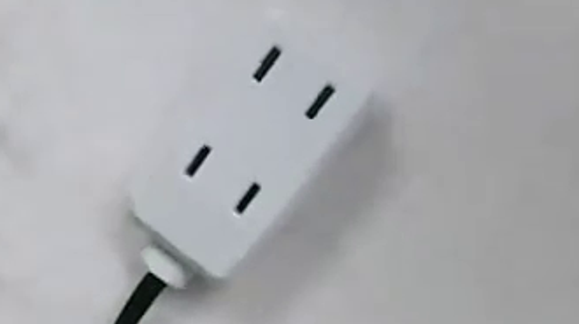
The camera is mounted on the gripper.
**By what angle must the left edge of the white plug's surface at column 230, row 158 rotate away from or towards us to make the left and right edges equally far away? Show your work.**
Normal (right, down, forward): [-0.03, -0.04, -1.00]
Result: Turn it towards us by 5 degrees.

